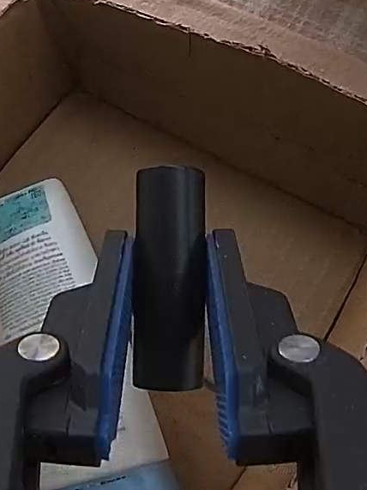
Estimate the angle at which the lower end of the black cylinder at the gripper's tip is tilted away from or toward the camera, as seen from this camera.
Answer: Toward by 4 degrees.
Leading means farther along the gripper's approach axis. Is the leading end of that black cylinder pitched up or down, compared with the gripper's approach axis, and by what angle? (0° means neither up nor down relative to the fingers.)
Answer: Up by 53 degrees.
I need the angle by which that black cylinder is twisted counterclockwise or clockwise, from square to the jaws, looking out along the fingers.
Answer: Clockwise by 2 degrees.
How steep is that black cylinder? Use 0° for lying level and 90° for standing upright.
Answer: 13 degrees.
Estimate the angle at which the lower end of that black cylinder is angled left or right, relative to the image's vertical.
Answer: Left by 2 degrees.
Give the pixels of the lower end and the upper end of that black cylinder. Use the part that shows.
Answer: [164, 392] and [172, 164]
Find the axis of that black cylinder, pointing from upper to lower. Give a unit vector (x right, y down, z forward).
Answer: x=-0.03, y=0.99, z=-0.13
